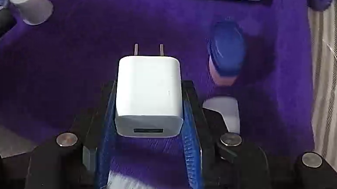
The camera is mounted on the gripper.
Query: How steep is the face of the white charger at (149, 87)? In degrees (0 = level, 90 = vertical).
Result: 7 degrees
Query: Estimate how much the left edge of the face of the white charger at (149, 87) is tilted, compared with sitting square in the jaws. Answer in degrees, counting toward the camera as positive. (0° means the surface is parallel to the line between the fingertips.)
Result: -2
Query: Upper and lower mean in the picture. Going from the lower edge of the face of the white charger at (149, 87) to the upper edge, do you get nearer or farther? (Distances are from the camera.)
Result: farther
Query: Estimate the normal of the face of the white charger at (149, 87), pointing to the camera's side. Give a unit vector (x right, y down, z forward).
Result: [0.03, -0.44, -0.90]
